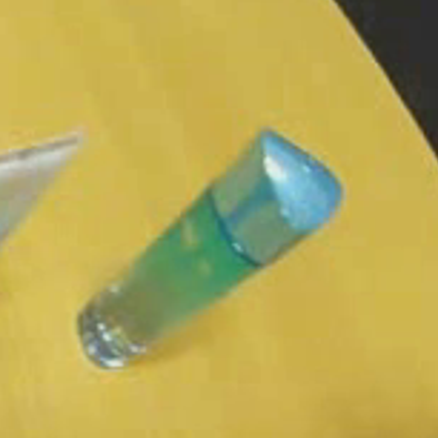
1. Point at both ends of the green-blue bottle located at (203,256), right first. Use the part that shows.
(314,154) and (84,353)
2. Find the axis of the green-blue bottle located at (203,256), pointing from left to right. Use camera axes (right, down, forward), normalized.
(0.54, -0.53, -0.65)
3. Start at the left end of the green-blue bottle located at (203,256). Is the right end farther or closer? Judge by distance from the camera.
Closer.
